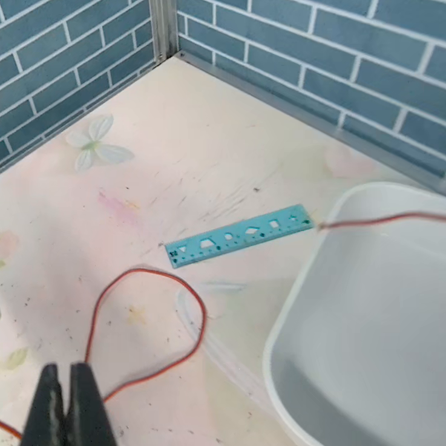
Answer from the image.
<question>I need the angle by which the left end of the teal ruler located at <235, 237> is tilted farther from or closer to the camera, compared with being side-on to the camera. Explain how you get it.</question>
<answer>Ends: left <168, 257>; right <309, 214>
Axis, right to left (right, down, forward): [-0.91, 0.31, -0.26]
Result: closer by 16°</answer>
